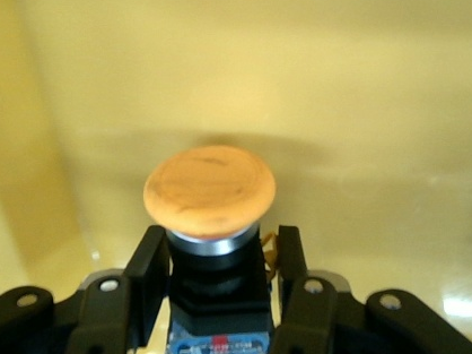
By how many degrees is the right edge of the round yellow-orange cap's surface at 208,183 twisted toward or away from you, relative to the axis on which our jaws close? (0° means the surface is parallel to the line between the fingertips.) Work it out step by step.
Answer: Normal (right, down, forward): x=-0.03, y=-0.79, z=-0.61
Line between the fingertips: x=1.00, y=-0.01, z=-0.04
Result: 0°
